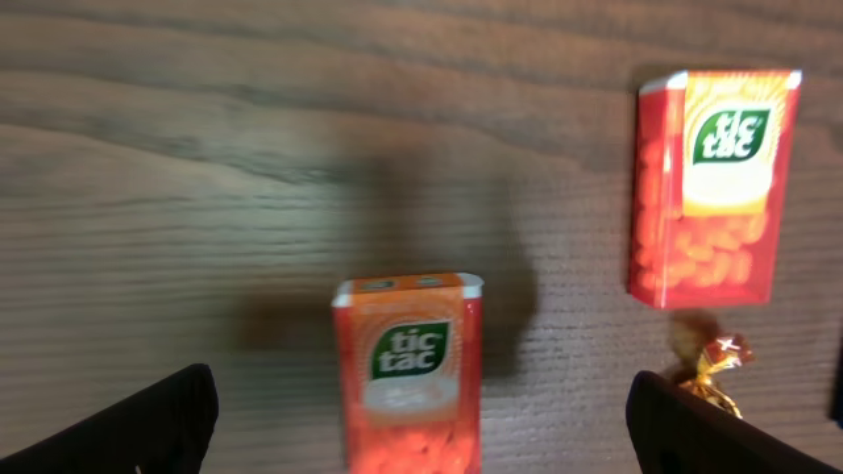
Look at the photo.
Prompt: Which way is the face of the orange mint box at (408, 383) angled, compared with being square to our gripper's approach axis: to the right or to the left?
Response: Right.

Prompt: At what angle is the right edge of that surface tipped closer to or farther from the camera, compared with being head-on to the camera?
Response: 6° farther.

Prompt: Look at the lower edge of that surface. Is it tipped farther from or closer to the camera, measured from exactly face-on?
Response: Farther.

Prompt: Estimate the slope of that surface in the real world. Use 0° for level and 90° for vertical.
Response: 1°.

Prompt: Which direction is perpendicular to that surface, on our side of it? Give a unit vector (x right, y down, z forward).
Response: x=0.12, y=0.16, z=-0.98

